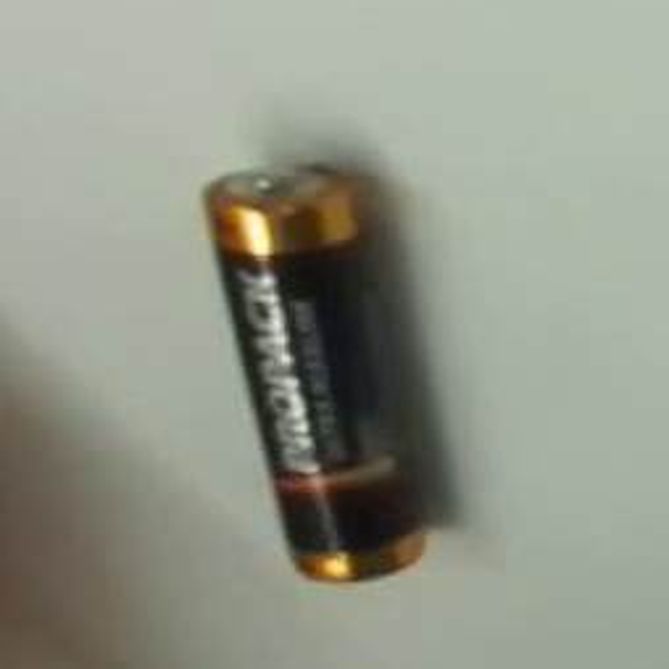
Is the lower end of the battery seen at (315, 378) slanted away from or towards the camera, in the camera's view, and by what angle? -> Away by 20 degrees.
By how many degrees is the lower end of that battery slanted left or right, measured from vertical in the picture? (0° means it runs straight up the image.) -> Right by 12 degrees.
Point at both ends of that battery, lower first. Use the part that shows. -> (359, 581) and (269, 169)
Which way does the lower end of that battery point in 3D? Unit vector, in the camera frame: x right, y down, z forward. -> x=0.14, y=0.94, z=0.32
